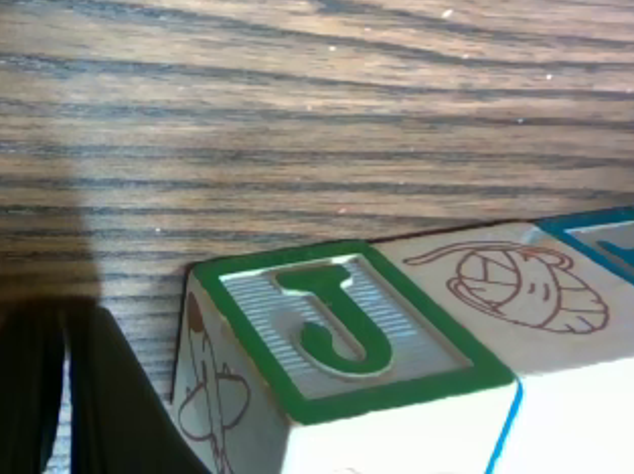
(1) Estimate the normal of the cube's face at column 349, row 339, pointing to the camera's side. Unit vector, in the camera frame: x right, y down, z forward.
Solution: (0.18, -0.83, -0.53)
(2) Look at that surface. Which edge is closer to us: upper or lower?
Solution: Lower
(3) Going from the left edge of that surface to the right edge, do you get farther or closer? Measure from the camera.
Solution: Farther
